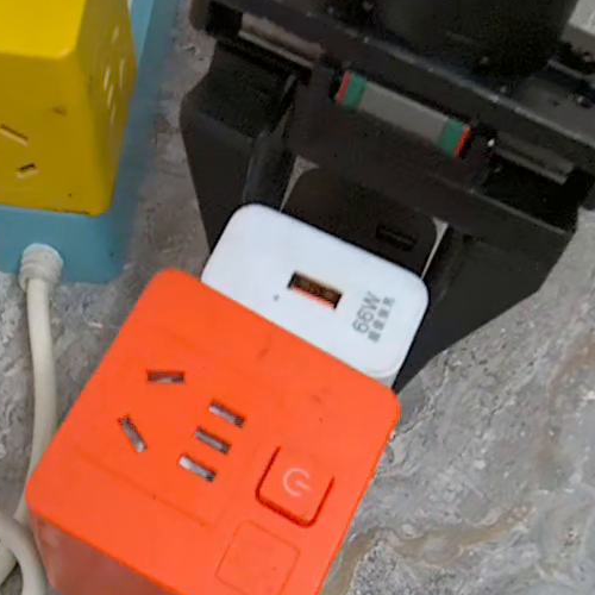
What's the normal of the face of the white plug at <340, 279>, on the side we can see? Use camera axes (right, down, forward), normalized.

(0.03, -0.45, -0.89)

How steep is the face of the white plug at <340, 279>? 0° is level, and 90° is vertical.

10 degrees.

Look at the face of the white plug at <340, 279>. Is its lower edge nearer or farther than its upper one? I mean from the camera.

Nearer.

